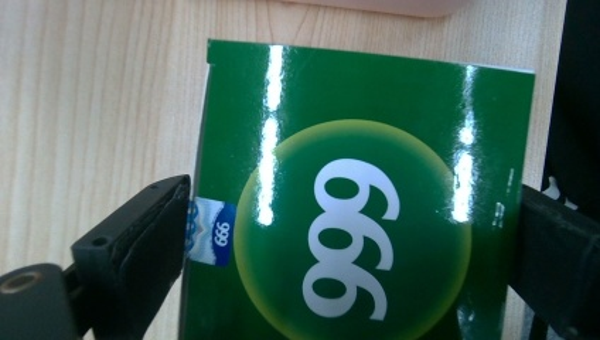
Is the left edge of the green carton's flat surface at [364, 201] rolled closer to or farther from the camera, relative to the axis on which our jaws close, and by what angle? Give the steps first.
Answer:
Normal (right, down, forward): [-0.03, 0.01, -1.00]
Line between the fingertips: [1.00, 0.01, 0.00]
Result: Farther by 2°.
